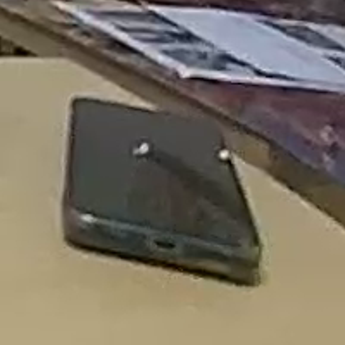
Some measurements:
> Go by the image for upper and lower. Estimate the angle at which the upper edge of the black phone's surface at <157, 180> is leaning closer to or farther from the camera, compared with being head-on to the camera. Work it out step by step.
Normal (right, down, forward): (0.15, -0.93, -0.33)
Result: farther from the camera by 70 degrees
